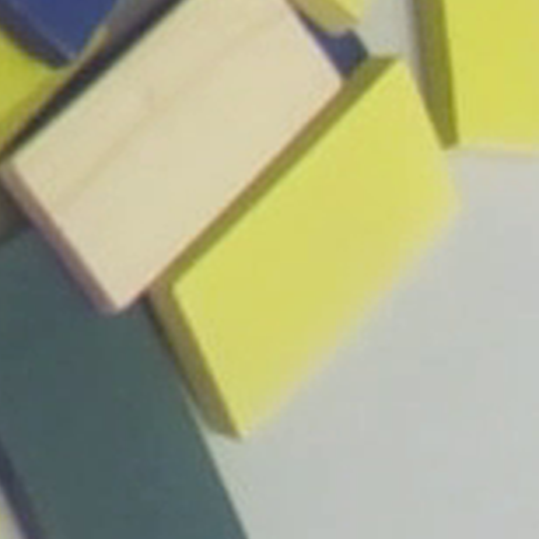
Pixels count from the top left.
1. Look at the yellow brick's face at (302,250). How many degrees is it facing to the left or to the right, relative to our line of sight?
37 degrees right
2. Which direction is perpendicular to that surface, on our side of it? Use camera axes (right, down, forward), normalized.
x=0.59, y=0.01, z=-0.81
